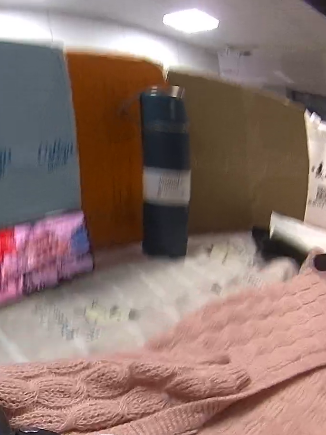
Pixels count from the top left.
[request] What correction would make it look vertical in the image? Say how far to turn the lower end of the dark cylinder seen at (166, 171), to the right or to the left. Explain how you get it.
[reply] Ends: lower (162, 257); upper (163, 85)
Result: 0°
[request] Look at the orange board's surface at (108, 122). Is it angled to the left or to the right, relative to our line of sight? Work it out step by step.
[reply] Normal (right, down, forward): (0.52, 0.29, -0.80)
Result: right
